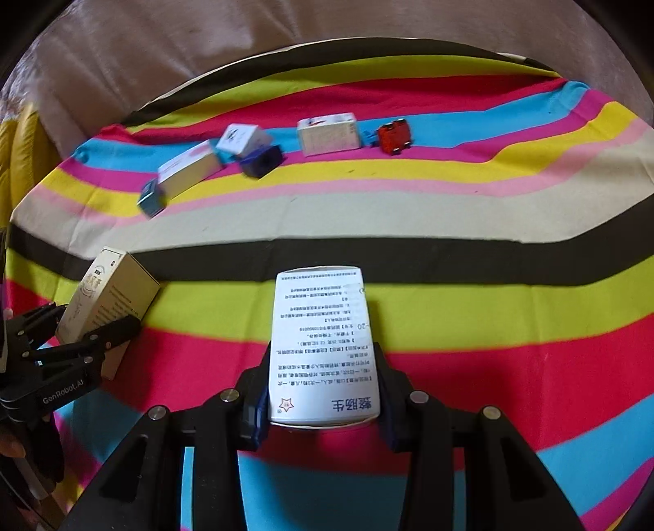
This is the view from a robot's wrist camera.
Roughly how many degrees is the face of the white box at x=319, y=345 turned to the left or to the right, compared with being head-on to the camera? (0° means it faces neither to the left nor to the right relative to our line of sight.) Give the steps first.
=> Normal (right, down, forward): [-0.03, -0.61, -0.79]
Result: Left by 3°.
